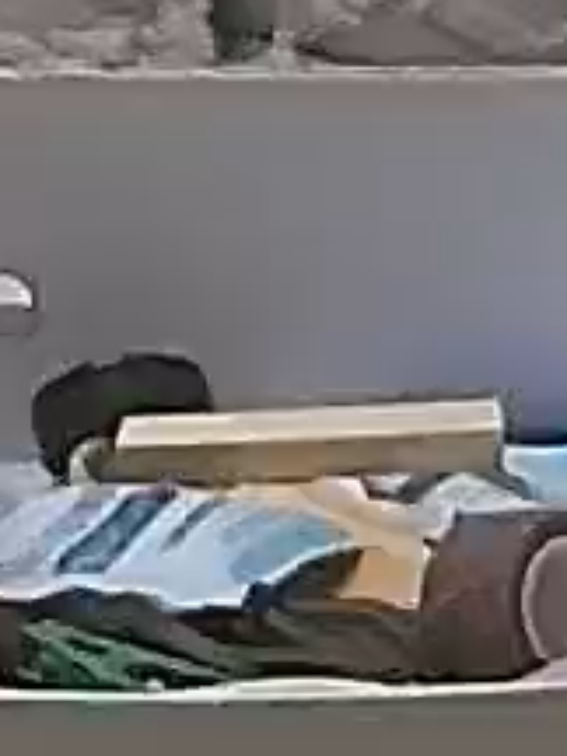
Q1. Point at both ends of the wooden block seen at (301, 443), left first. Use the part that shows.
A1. (95, 452) and (506, 432)

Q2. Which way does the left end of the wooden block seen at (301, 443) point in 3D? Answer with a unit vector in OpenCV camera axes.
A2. (-1.00, 0.05, 0.07)

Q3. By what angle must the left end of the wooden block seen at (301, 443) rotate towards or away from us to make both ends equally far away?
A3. turn it 4° towards us

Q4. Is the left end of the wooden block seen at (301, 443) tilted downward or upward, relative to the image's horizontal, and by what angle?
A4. 3° down

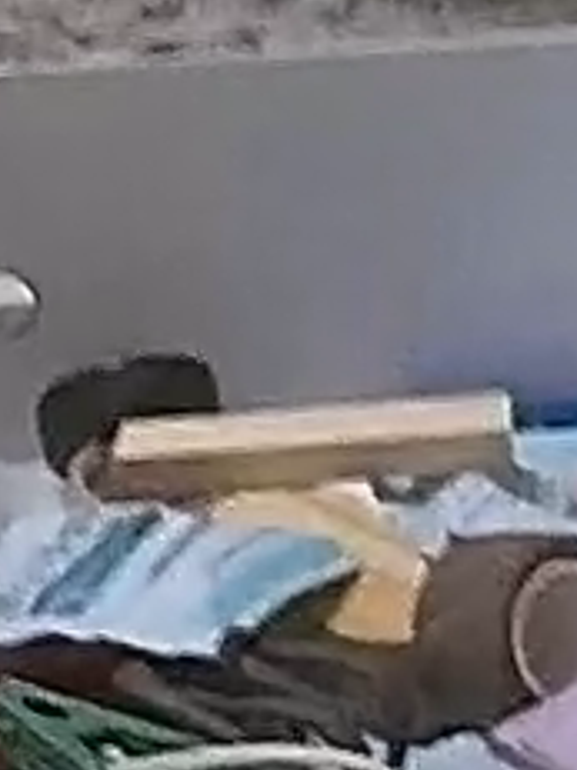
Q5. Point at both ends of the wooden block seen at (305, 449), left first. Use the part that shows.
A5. (96, 465) and (514, 431)

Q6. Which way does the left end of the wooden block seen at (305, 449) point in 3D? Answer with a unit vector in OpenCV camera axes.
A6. (-0.99, 0.08, 0.11)

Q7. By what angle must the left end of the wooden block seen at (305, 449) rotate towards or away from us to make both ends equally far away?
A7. turn it 6° towards us

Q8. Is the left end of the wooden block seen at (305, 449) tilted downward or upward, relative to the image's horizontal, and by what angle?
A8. 5° down

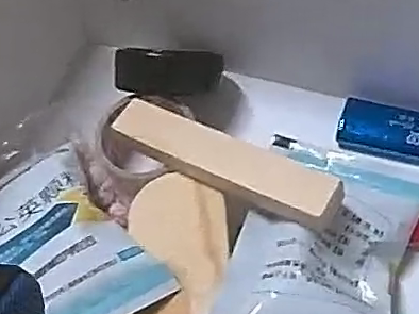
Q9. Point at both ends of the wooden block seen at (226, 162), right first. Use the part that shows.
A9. (338, 211) and (116, 112)

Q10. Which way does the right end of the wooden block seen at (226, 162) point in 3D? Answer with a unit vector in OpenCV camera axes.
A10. (0.79, 0.35, -0.50)

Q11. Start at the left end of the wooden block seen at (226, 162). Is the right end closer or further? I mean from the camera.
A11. closer

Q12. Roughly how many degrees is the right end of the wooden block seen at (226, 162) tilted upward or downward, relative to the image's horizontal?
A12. 24° down

